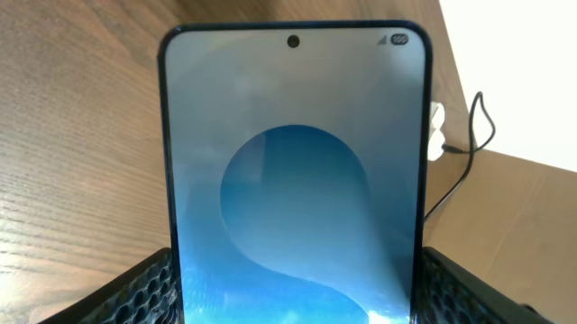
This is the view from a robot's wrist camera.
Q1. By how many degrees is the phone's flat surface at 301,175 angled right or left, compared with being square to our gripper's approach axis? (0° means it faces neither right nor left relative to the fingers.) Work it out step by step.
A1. Normal (right, down, forward): x=-0.02, y=0.19, z=-0.98
Fingers: x=0.01, y=-0.44, z=0.90
Result: 1° left.

